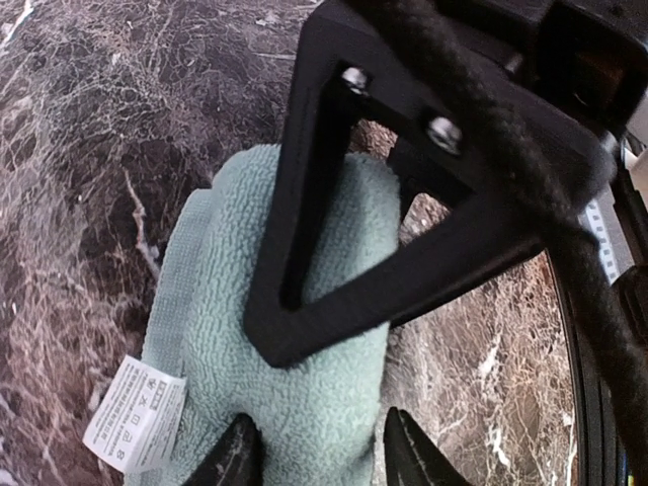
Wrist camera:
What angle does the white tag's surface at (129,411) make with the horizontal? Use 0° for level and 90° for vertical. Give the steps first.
Normal (right, down, forward): x=-0.04, y=-0.54, z=-0.84
Up: x=0.36, y=-0.31, z=-0.88
Result: 27°

